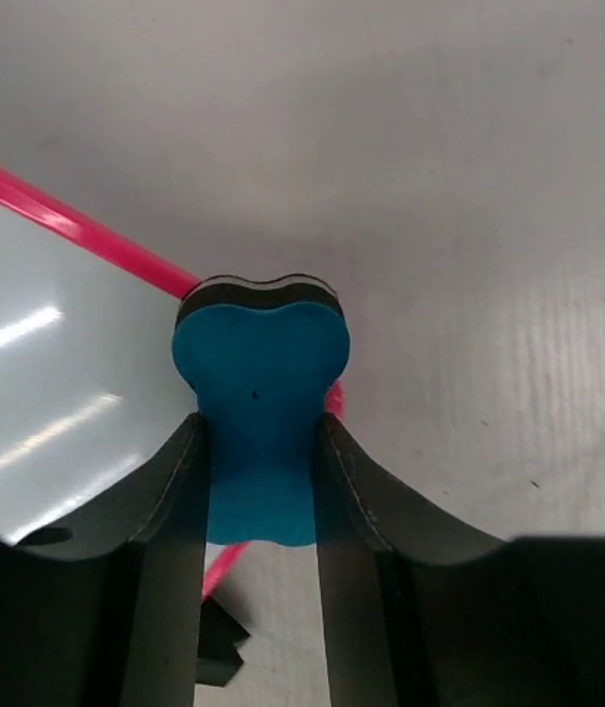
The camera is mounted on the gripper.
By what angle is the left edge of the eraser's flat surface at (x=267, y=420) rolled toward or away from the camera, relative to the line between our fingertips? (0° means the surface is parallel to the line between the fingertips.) 1 degree toward
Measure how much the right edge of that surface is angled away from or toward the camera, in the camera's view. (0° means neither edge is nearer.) 1 degree away
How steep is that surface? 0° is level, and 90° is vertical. 22 degrees
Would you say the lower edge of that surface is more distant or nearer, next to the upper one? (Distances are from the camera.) more distant
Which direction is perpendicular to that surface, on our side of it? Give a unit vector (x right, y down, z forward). (0.07, 0.32, -0.94)
